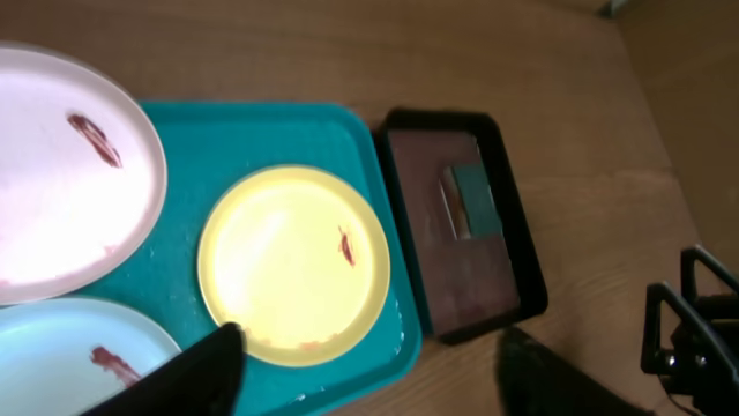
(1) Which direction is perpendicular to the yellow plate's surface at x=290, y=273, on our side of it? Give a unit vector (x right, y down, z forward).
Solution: x=0.46, y=-0.26, z=-0.85
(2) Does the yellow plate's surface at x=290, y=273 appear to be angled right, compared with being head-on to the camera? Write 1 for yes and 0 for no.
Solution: 1
